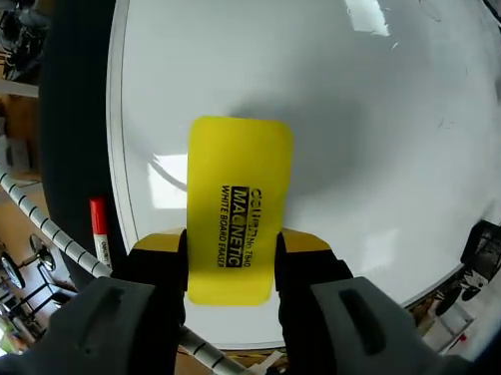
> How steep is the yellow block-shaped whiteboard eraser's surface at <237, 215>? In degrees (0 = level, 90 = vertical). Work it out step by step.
Normal (right, down, forward): x=0.13, y=0.22, z=-0.97
Up: x=0.04, y=0.25, z=-0.97
Result: 6°
